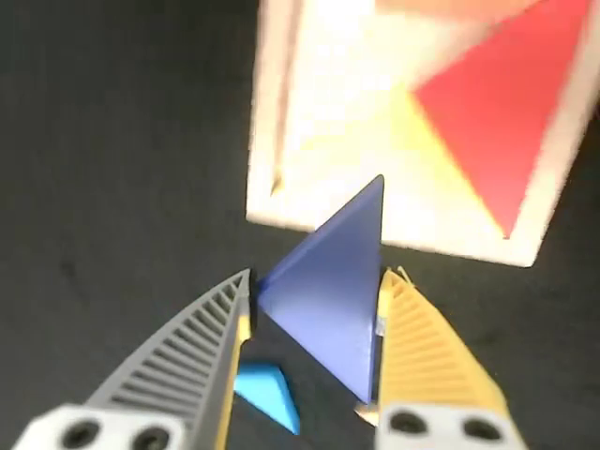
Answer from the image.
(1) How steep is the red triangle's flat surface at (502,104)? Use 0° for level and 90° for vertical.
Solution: 1°
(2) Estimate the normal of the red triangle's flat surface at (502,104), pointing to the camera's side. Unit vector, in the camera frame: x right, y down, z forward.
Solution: [-0.25, 0.34, -0.91]
